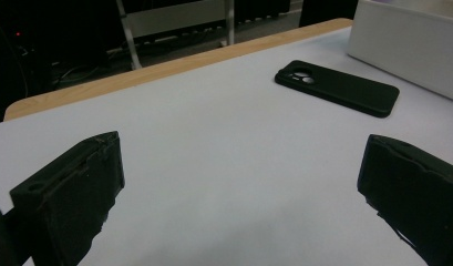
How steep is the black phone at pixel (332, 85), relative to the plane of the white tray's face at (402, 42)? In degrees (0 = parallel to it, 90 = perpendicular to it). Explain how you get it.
Ends: right (394, 105); left (278, 67)
Axis, left to right (right, down, forward): (0.78, 0.42, -0.46)
Other normal: (-0.86, 0.38, -0.34)
Result: 21°
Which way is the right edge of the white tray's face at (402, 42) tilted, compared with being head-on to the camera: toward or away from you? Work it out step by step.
Normal (right, down, forward): (-0.86, 0.38, -0.34)
Result: toward me
